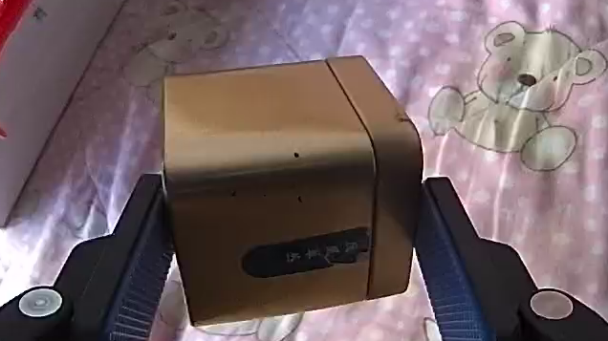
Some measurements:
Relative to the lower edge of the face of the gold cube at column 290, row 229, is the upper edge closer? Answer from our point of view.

yes

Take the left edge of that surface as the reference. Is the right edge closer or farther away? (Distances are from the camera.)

farther away

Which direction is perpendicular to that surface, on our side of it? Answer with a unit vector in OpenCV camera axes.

x=0.16, y=0.52, z=-0.84

